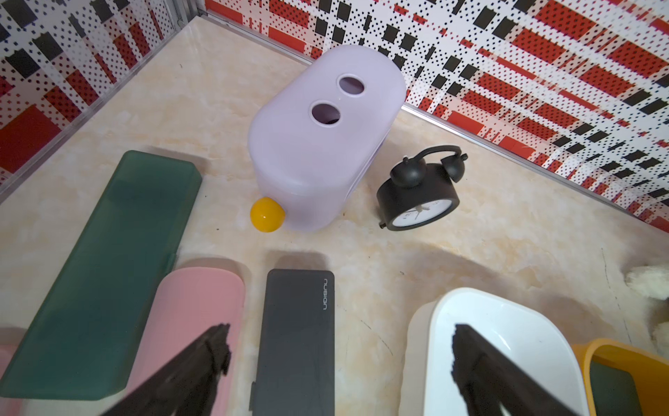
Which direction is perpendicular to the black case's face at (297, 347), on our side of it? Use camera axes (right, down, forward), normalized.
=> [0.20, -0.37, -0.91]
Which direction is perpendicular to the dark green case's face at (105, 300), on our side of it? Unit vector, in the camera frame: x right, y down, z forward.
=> [0.30, -0.38, -0.88]
